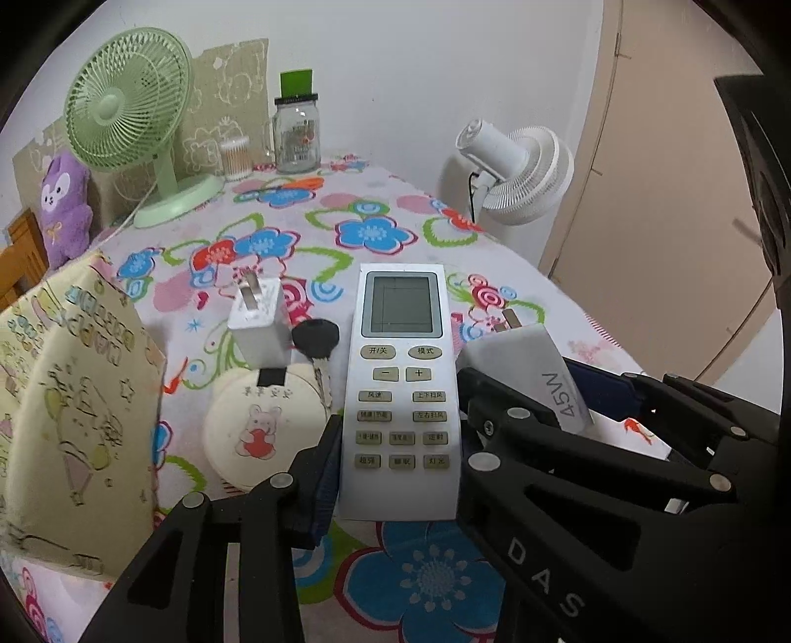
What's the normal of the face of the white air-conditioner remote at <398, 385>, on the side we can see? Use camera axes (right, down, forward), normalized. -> x=0.01, y=-0.60, z=-0.80
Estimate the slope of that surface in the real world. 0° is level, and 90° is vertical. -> 9 deg.
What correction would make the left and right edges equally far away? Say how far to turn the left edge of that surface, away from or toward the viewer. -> Turn it away from the viewer by 1 deg.
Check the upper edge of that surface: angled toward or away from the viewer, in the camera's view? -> Away from the viewer.
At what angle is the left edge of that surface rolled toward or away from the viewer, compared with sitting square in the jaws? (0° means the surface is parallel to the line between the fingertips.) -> 0 deg.
